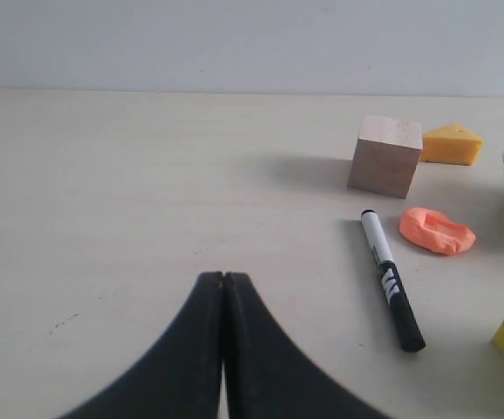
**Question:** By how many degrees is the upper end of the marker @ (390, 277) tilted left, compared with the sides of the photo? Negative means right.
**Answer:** 19

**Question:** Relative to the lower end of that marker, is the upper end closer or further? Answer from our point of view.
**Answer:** further

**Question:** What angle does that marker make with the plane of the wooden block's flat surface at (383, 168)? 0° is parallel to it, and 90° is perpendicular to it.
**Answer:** 74°

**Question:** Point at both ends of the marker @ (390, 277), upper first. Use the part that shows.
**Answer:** (366, 209) and (415, 351)

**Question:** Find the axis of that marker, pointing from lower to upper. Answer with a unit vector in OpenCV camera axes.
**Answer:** (0.01, -0.62, 0.79)

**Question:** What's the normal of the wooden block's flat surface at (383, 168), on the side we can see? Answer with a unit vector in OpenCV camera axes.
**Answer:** (-0.28, 0.59, -0.76)

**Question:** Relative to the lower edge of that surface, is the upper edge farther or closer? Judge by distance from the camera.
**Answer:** closer

